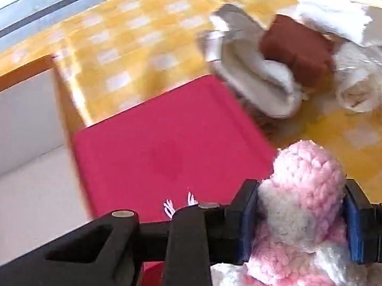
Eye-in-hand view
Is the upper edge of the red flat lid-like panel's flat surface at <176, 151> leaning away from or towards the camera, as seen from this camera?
Away from the camera.

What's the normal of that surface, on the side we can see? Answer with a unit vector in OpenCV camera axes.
x=-0.18, y=-0.60, z=-0.78

